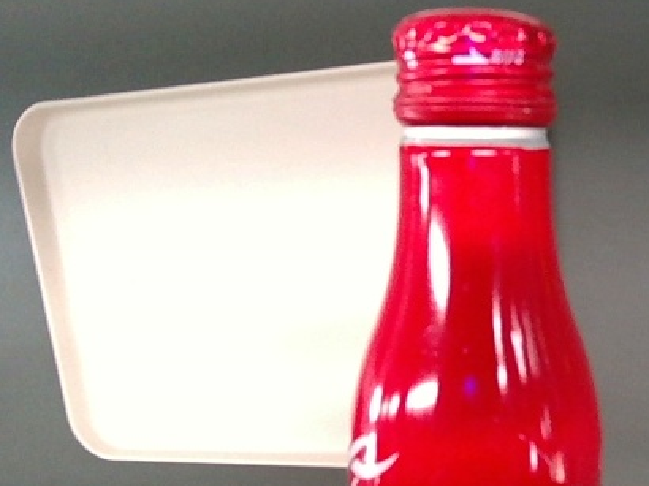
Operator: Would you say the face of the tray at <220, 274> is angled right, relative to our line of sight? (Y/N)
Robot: N
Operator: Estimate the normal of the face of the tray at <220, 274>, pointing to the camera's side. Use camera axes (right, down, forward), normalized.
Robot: [-0.46, 0.06, -0.88]
